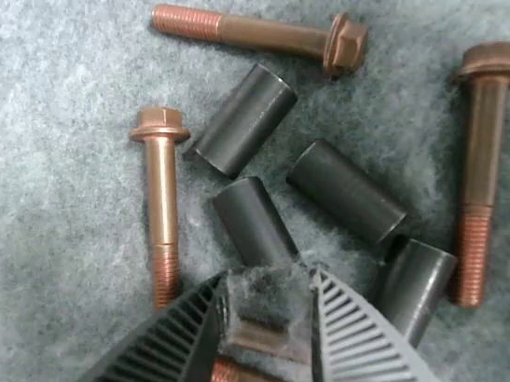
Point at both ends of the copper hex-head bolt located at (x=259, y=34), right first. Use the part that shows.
(x=364, y=52) and (x=152, y=16)
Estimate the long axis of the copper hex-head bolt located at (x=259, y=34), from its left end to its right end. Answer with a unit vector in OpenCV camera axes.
x=0.90, y=0.28, z=-0.32
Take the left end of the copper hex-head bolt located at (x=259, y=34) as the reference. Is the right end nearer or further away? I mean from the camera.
nearer
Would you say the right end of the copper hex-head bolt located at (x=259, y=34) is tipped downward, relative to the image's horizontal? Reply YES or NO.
YES
